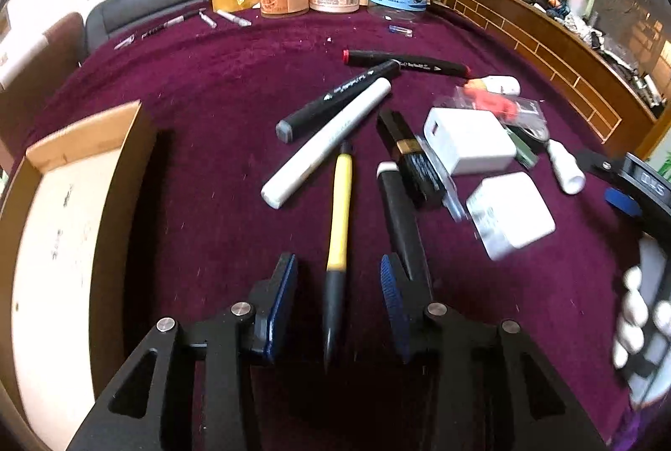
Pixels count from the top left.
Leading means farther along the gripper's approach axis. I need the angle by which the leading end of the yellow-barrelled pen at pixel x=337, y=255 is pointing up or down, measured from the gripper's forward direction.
44° up.
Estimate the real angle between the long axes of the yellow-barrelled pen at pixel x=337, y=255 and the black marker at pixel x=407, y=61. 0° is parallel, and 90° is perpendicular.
82°.
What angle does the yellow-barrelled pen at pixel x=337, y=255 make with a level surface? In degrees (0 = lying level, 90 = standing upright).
2°.
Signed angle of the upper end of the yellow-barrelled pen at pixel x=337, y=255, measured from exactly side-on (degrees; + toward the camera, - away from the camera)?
-21
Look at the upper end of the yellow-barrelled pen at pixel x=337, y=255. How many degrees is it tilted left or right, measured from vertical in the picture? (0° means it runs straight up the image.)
4° right.
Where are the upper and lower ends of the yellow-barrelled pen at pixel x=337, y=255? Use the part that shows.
x=345, y=141 and x=328, y=368
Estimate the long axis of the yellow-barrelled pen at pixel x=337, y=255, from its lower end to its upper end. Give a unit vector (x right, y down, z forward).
(0.08, -0.91, 0.40)
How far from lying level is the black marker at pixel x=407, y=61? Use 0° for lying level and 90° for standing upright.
1°.
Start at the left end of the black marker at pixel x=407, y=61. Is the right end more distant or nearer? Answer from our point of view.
More distant.
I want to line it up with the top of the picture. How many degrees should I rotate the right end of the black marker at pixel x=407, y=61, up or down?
Turn it 8° up.
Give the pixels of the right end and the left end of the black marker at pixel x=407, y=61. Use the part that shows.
x=470, y=73 and x=343, y=55
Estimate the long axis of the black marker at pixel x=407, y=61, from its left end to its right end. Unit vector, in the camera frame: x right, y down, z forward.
(1.00, -0.02, 0.09)
